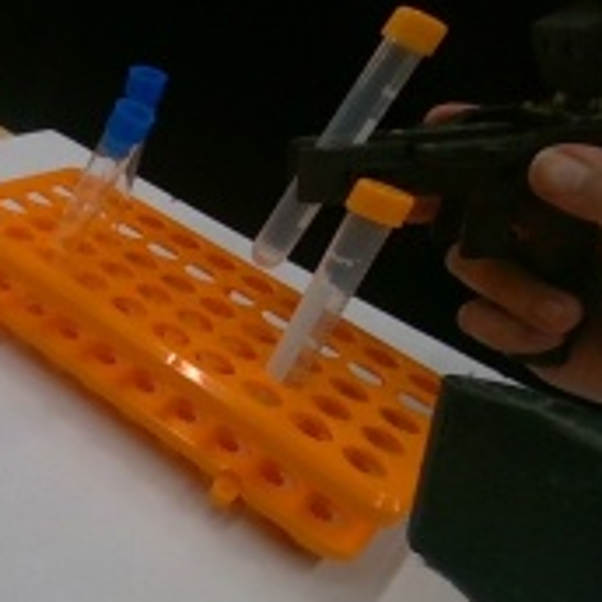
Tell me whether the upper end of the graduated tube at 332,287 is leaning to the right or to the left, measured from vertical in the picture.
To the right.
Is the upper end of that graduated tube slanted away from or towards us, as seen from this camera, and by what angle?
Towards us by 15 deg.
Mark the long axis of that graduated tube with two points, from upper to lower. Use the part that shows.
387,185 and 280,380
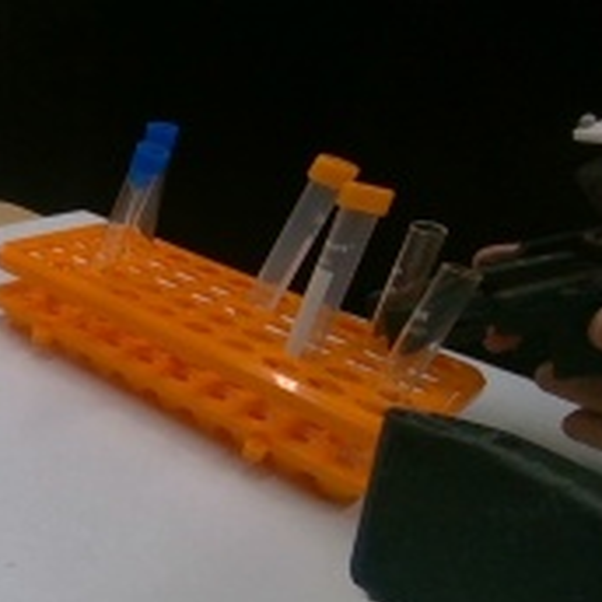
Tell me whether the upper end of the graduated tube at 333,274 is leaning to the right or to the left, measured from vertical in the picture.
To the right.
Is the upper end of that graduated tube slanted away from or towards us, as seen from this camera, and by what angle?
Towards us by 8 deg.
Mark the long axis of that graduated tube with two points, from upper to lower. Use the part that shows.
371,186 and 297,355
